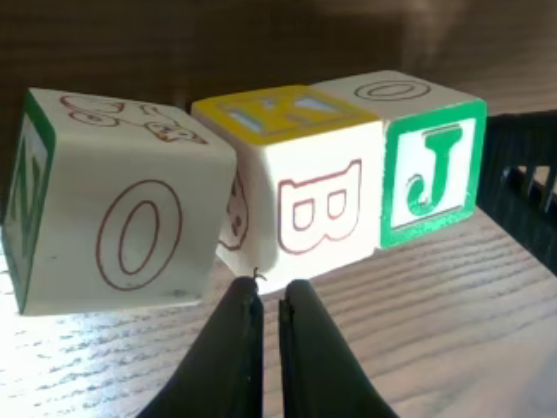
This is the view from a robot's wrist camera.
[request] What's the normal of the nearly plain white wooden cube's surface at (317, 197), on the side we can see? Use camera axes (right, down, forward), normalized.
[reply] (0.52, 0.35, -0.78)
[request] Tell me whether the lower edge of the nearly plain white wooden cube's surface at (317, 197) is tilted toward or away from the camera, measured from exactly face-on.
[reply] Away.
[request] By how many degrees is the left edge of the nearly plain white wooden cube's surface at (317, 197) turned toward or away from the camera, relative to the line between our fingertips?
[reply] Toward by 31°.
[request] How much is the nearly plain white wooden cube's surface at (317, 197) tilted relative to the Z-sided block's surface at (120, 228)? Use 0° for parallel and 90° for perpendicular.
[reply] 5°.
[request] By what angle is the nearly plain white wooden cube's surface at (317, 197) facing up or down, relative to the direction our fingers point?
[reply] Up by 12°.
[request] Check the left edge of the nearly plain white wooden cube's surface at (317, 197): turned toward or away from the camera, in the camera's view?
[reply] Toward.
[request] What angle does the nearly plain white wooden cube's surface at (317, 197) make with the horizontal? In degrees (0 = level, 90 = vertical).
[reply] 3°.
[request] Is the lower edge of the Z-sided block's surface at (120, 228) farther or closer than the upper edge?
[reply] Farther.
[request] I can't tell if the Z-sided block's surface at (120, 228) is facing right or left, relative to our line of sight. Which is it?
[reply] Right.
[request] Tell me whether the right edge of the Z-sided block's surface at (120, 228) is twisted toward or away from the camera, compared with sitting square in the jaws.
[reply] Away.
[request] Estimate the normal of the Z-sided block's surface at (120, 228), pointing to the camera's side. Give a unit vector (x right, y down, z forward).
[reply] (0.47, 0.42, -0.78)
